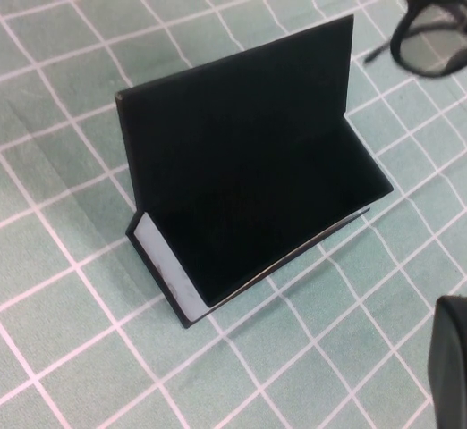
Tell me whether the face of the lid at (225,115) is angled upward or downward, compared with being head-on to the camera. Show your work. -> Normal (right, down, forward): (0.62, 0.54, -0.57)
Result: Down.
